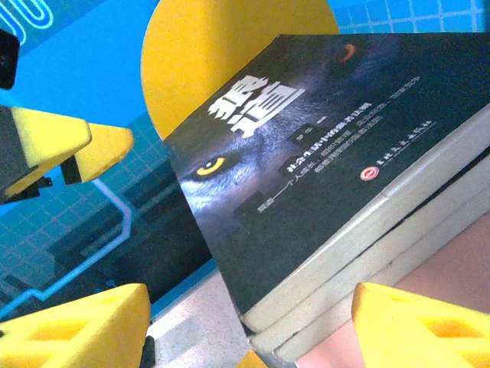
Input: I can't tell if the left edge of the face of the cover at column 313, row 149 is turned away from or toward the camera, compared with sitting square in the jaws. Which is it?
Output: Away from the camera.
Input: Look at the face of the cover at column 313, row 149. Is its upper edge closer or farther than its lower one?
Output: Farther.
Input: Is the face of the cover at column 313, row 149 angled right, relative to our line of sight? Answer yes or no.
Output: No.
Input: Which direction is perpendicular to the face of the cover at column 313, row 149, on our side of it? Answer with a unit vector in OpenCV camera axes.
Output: (-0.54, -0.66, -0.53)
